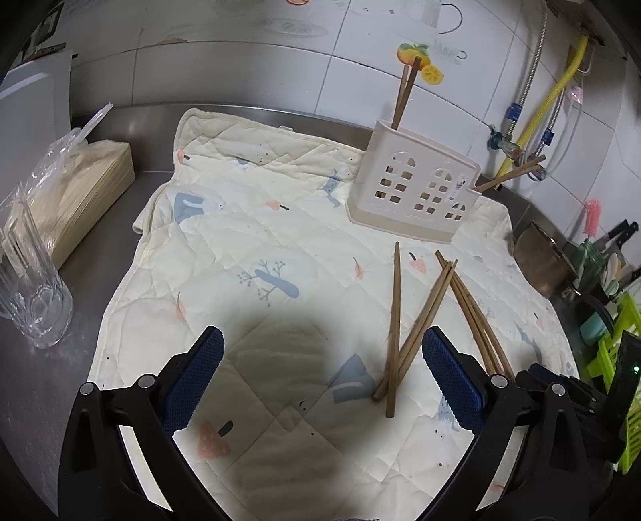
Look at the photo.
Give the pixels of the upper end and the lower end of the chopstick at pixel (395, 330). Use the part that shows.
(396, 241) and (388, 417)

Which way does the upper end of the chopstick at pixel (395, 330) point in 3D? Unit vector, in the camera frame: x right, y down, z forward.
[0.23, -0.63, 0.75]

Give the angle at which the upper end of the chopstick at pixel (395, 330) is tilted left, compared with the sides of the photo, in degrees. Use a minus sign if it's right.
-3

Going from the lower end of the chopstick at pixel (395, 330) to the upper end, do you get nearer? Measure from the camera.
no

